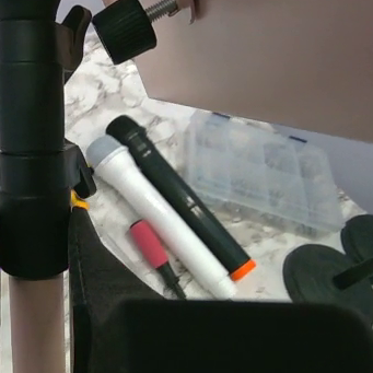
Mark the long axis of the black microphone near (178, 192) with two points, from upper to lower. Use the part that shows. (116, 118) and (246, 274)
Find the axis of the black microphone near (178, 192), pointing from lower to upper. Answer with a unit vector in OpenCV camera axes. [-0.63, -0.77, 0.12]
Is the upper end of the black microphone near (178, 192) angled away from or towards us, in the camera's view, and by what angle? 7° away from us
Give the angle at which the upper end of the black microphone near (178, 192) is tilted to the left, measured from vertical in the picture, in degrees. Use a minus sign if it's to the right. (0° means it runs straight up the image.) 40
